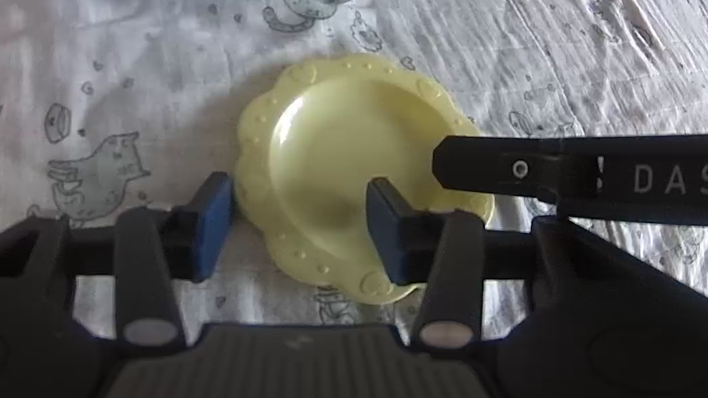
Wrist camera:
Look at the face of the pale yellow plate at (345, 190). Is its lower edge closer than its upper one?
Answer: Yes.
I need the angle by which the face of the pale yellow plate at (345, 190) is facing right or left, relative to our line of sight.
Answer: Right by 16 degrees.
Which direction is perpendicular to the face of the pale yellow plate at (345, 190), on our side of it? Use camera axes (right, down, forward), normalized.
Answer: (0.27, -0.33, -0.90)
